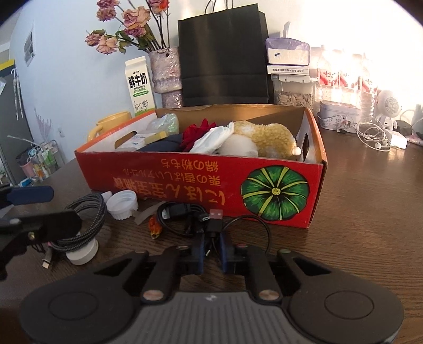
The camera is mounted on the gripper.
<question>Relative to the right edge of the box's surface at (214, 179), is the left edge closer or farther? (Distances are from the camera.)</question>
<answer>Farther</answer>
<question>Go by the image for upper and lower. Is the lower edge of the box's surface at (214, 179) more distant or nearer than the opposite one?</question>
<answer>More distant</answer>
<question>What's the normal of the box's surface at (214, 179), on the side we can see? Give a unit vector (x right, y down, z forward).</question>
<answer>x=-0.36, y=0.52, z=-0.77</answer>
